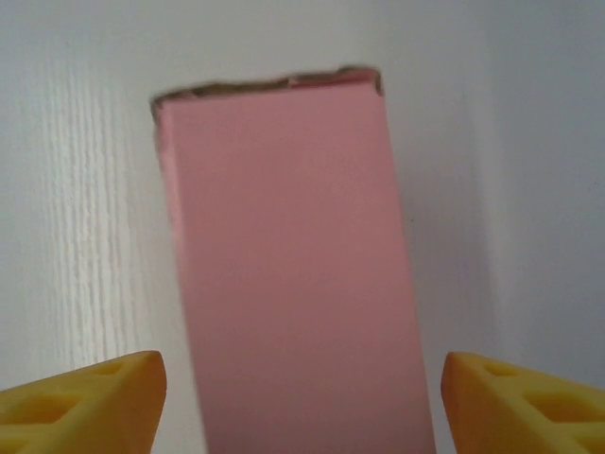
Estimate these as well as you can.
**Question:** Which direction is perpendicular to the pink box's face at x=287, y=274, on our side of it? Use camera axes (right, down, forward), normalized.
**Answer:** (0.05, -0.01, -1.00)

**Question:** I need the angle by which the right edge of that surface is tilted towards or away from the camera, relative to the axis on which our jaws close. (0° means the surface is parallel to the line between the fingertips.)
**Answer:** 3 degrees away

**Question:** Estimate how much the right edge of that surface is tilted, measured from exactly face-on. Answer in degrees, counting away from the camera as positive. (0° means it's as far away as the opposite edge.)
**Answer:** 0

